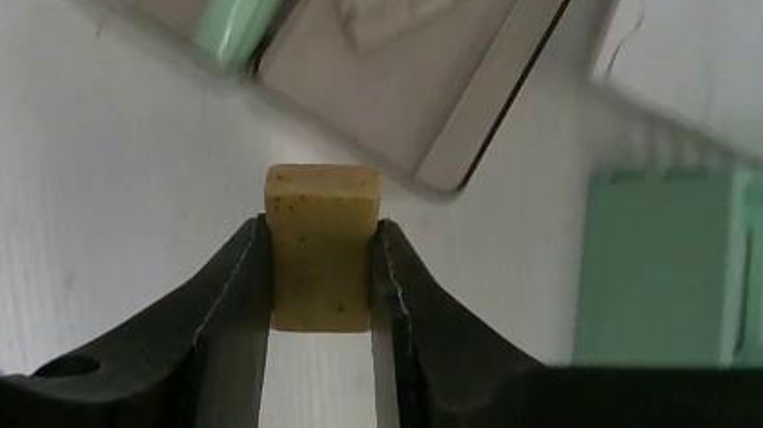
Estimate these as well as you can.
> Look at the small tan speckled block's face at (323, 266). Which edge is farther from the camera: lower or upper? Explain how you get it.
Normal (right, down, forward): (0.07, 0.46, -0.89)
Result: lower
